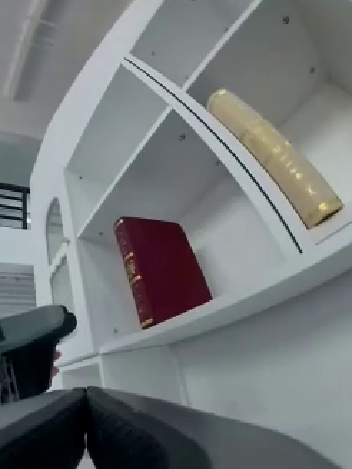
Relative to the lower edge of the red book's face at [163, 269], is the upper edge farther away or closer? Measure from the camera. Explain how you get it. Normal (right, down, forward): x=0.54, y=-0.59, z=-0.59
Result: farther away
